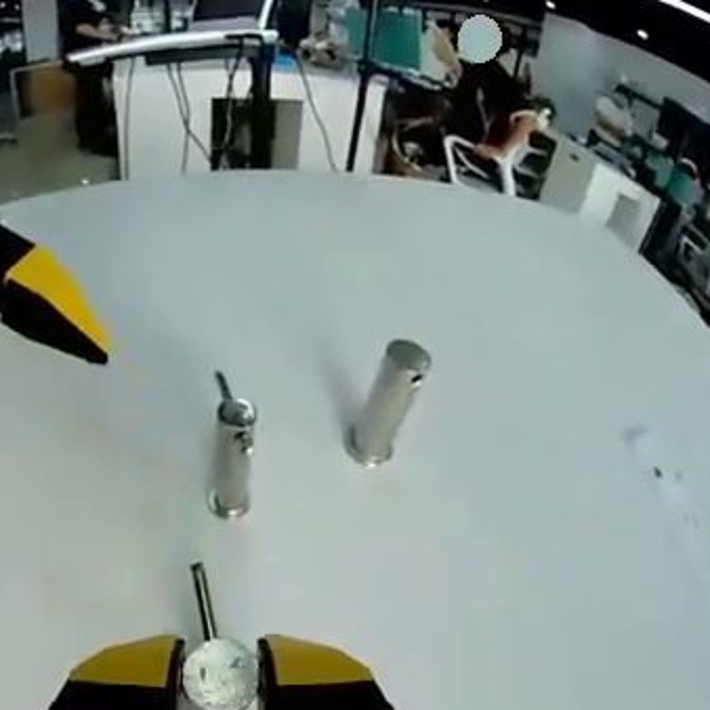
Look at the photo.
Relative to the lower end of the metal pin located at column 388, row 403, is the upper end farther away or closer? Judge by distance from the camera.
closer

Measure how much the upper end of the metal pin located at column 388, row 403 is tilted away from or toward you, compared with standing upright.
2 deg away

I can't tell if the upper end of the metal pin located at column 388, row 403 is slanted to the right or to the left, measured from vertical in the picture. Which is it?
right

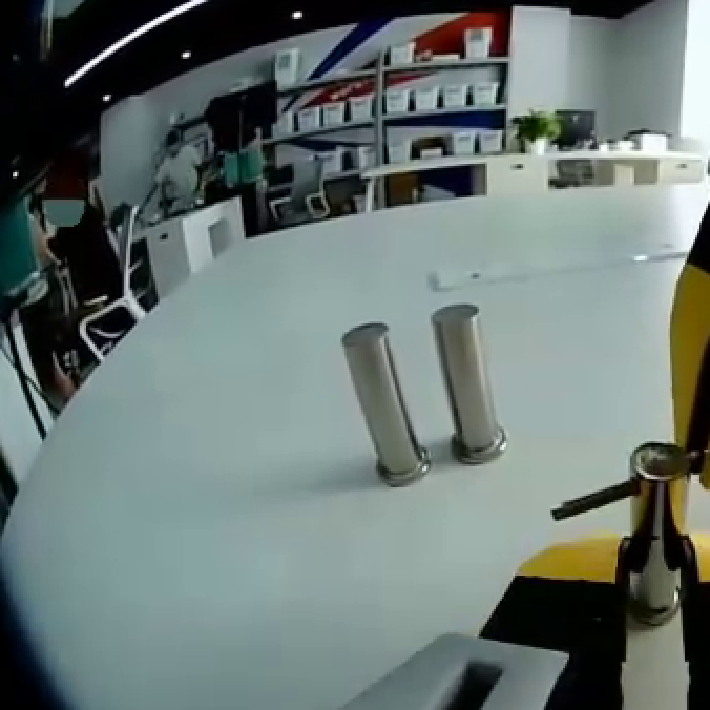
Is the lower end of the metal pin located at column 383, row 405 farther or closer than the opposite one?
farther

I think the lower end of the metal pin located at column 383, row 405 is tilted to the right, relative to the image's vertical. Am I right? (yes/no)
yes

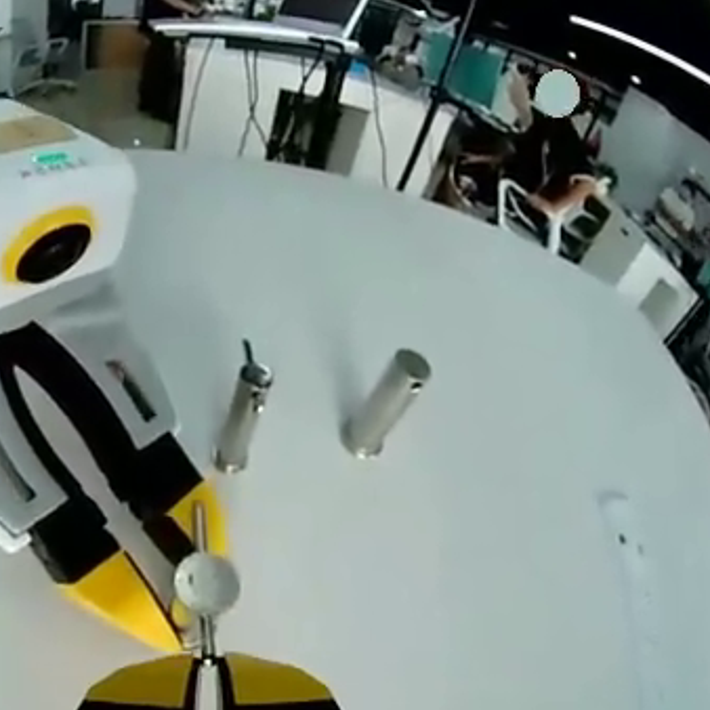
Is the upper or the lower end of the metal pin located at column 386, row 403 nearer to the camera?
upper

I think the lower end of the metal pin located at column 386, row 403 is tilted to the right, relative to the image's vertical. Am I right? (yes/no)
no

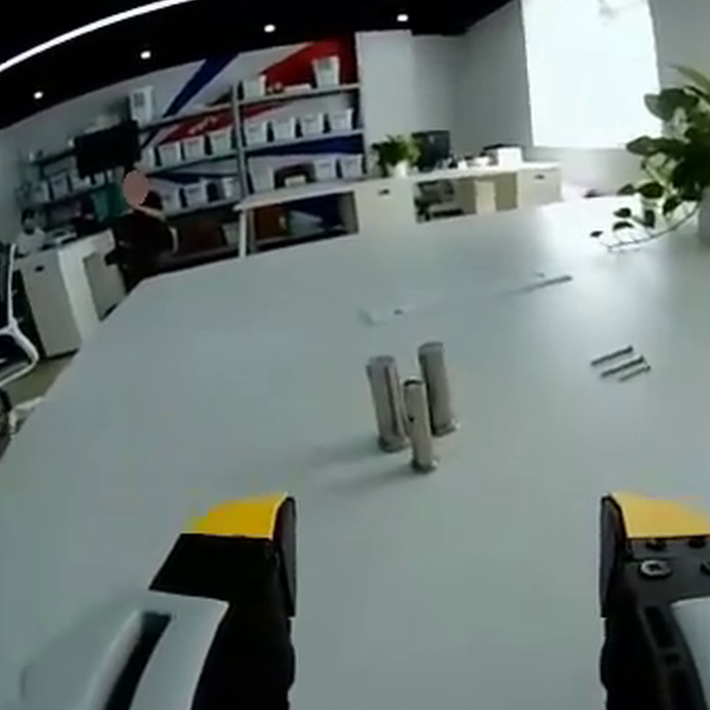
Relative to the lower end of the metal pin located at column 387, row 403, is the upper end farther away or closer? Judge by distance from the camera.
closer

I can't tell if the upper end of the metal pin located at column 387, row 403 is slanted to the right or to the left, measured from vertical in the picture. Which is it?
left

